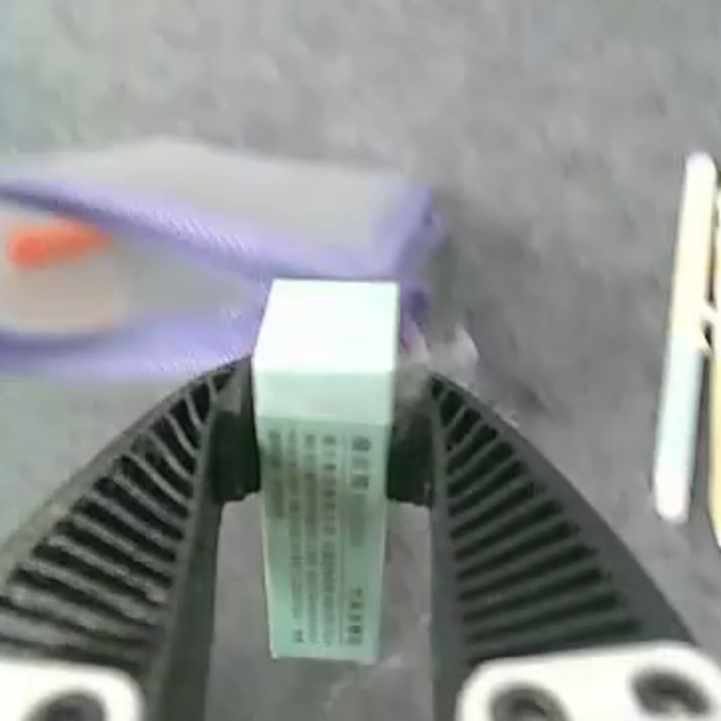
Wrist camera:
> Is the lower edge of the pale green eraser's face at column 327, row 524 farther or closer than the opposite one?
Farther.
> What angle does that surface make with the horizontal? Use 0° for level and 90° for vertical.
58 deg.
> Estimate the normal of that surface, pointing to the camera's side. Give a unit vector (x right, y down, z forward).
[-0.06, 0.65, -0.76]
